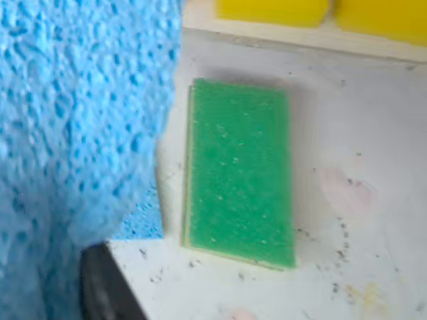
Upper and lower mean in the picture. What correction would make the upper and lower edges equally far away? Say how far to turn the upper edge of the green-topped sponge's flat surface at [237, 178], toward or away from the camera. Turn it 9 deg toward the camera.
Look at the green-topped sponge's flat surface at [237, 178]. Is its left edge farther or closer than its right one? Closer.
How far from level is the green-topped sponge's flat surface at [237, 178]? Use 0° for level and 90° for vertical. 0 deg.
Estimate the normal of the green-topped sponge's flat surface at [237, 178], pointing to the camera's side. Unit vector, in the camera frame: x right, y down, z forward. [0.16, -0.17, -0.97]
